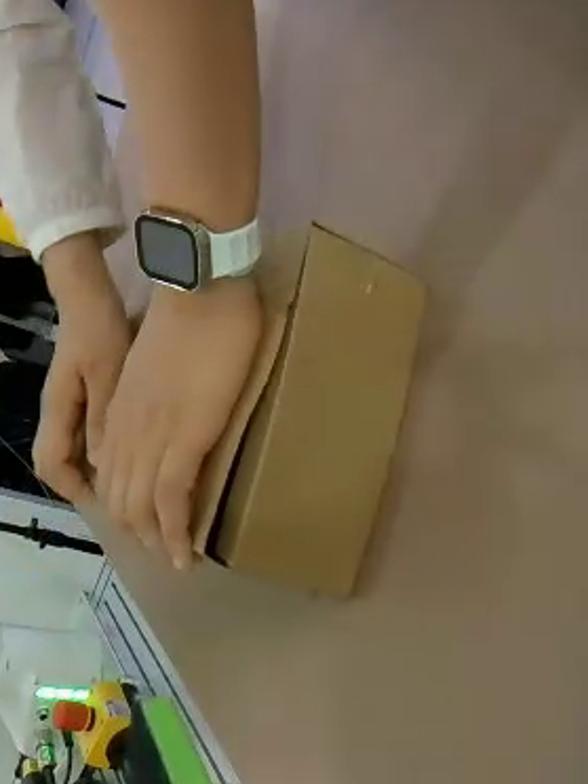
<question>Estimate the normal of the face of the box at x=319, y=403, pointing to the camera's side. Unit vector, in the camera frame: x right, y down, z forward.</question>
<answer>x=0.49, y=0.19, z=-0.85</answer>
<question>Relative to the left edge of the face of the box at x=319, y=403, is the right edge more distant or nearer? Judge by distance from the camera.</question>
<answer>more distant</answer>
